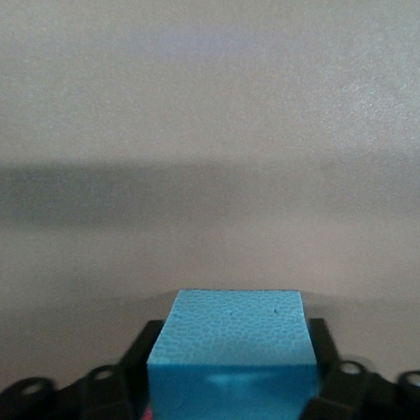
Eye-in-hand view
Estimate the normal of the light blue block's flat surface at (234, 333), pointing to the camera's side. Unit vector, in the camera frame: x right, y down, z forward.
(0.00, -0.97, -0.23)
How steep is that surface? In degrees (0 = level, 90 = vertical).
88 degrees
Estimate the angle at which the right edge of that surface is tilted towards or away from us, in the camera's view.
0 degrees
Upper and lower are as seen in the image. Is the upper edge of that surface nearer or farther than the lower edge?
Farther
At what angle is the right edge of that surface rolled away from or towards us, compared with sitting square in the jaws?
Away by 2 degrees
